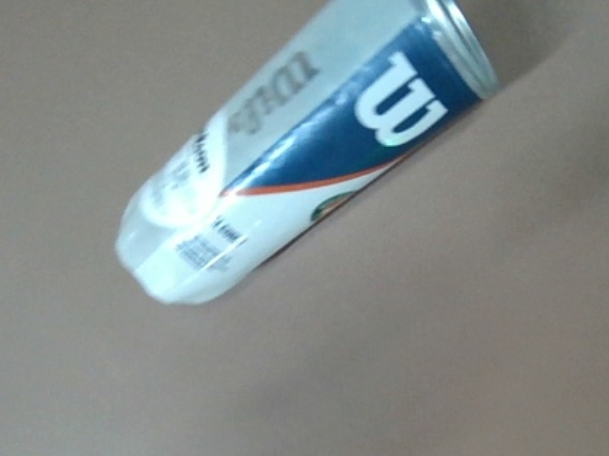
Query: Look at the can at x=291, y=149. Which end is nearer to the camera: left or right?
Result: Right.
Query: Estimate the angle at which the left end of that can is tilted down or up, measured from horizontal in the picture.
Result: 40 degrees down.
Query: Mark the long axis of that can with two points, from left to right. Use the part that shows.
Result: x=136, y=280 and x=461, y=7
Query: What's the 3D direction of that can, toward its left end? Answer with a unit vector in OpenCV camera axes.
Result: x=-0.72, y=0.52, z=0.45
